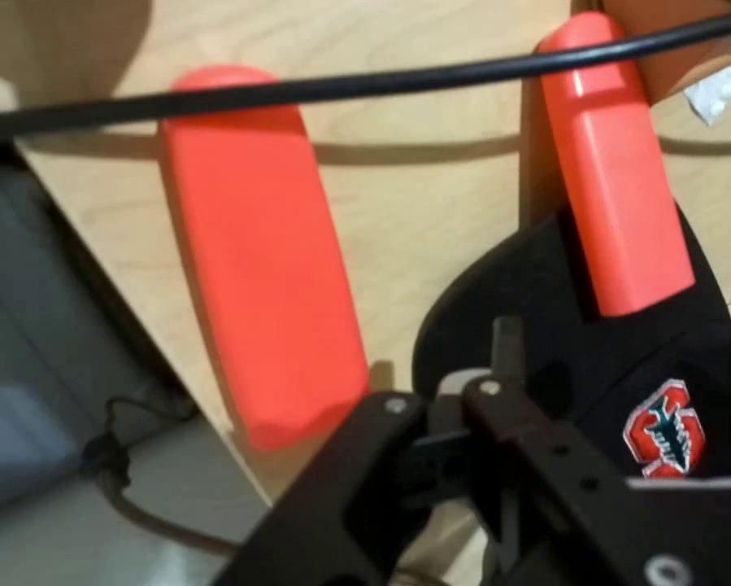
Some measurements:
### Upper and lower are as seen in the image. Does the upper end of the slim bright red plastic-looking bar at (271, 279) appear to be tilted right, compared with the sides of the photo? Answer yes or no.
No

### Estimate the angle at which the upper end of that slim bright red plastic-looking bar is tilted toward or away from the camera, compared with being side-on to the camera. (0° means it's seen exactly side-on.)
20° toward

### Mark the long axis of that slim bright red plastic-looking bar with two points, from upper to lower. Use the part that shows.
(233, 110) and (307, 439)

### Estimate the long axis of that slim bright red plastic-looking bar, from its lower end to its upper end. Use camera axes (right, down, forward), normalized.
(-0.14, -0.92, -0.36)

